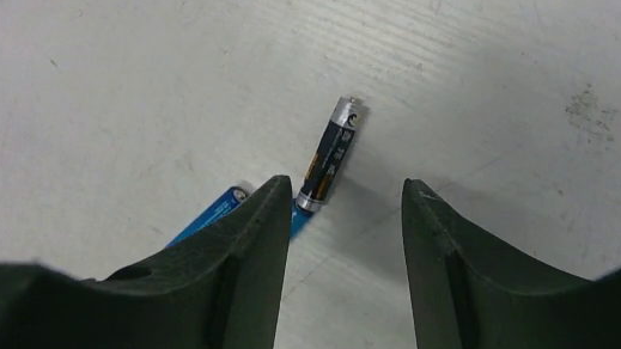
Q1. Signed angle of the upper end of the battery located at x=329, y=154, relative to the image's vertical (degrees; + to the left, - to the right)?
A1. -23

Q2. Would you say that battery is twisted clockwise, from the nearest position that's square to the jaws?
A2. yes

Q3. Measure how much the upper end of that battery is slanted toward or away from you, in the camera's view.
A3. 13° toward me

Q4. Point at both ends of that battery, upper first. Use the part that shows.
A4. x=354, y=97 and x=305, y=211

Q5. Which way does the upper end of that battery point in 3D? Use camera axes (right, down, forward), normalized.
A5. [0.38, -0.89, -0.27]

